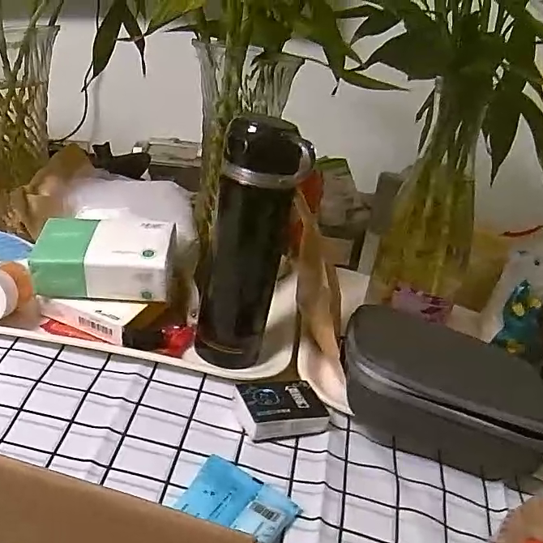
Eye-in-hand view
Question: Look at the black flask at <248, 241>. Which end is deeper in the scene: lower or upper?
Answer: Lower

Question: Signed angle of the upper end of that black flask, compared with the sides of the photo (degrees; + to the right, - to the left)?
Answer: 11

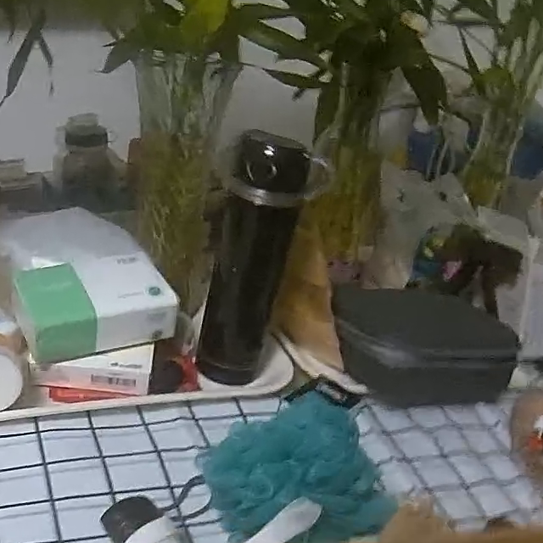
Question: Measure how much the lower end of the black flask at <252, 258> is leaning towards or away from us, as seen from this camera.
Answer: 23 degrees away

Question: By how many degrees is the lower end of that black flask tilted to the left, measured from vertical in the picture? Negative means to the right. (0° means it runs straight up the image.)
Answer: 12

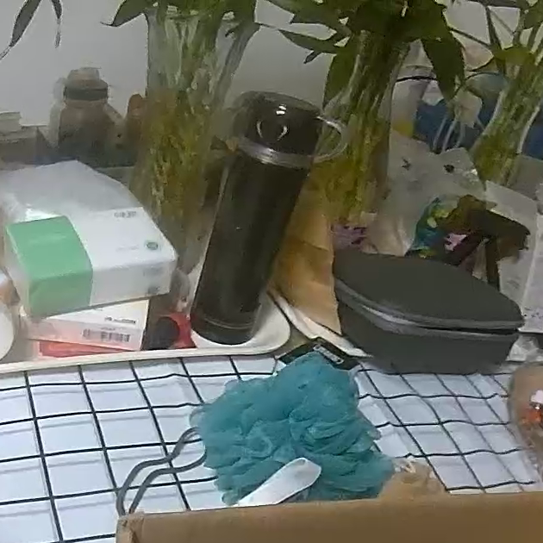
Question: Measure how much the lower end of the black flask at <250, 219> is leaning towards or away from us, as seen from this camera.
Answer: 23 degrees away

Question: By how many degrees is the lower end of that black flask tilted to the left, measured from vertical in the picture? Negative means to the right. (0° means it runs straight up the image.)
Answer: 17

